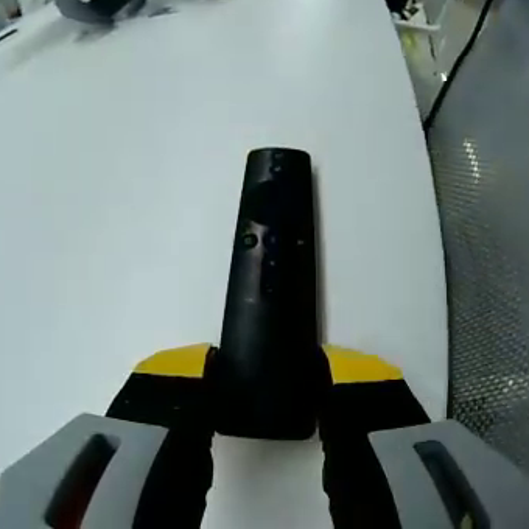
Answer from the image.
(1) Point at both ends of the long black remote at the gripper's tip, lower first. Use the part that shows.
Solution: 263,438 and 281,148
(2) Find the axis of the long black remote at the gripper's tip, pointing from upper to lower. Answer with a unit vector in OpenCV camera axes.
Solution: [-0.07, 0.90, -0.44]
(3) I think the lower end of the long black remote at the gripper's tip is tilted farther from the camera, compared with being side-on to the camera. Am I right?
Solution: No.
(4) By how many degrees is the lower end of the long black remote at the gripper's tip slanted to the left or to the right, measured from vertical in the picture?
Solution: Left by 4°.
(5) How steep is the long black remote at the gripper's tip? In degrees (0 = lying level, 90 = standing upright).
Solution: 4°.
